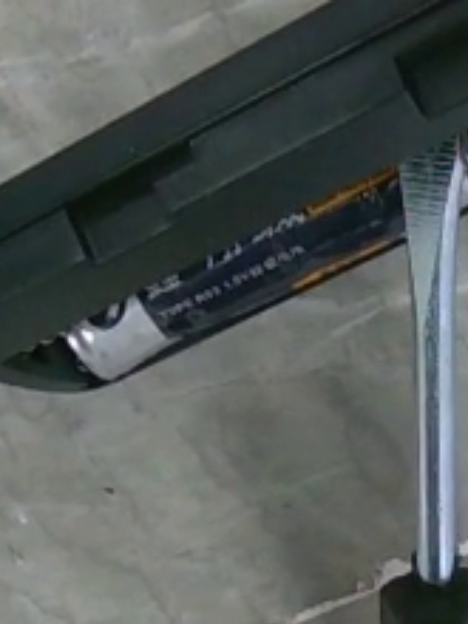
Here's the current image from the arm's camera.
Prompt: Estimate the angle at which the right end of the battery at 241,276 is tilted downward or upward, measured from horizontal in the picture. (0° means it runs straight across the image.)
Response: 26 degrees up

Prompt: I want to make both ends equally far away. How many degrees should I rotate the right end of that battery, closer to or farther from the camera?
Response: turn it 10 degrees farther from the camera

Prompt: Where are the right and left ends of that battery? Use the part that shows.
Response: 406,196 and 75,357

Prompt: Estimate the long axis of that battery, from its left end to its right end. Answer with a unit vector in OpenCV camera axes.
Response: (0.88, -0.44, -0.19)

